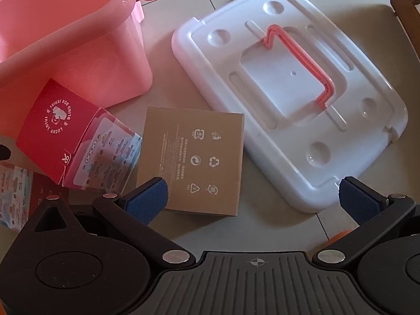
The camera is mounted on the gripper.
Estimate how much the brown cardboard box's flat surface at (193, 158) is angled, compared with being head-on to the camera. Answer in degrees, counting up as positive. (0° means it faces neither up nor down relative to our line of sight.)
10
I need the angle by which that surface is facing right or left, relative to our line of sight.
8 degrees left.
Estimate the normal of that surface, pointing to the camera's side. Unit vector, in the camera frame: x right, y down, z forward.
(-0.08, -0.17, -0.98)
